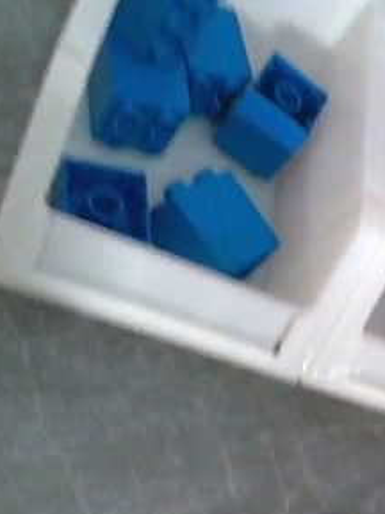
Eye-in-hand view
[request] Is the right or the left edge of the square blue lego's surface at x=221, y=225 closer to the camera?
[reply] left
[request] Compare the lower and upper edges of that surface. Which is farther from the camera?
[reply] upper
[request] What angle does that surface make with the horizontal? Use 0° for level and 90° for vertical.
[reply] 1 deg
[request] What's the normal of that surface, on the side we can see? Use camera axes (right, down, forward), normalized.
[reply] (0.37, -0.45, -0.81)
